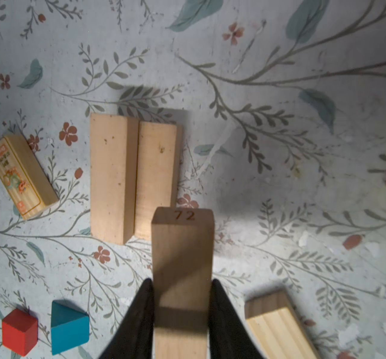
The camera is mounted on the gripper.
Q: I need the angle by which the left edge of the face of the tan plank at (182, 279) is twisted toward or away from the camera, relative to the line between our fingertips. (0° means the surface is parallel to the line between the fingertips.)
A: 5 degrees away from the camera
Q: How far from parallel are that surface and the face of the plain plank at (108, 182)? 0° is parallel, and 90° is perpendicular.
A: 10 degrees
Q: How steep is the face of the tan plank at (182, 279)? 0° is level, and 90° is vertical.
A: 10 degrees
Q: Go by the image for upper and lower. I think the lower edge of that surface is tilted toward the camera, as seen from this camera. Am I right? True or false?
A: False
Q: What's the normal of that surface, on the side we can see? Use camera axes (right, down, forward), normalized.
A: (-0.03, 0.27, -0.96)
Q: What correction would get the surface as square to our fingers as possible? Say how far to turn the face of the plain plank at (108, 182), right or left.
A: Turn it 16 degrees right
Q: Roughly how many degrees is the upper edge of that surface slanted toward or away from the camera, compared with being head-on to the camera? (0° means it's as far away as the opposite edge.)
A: 15 degrees toward the camera
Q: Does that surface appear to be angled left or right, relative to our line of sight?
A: Left
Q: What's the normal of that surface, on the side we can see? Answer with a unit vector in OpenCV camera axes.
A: (-0.20, 0.21, -0.96)
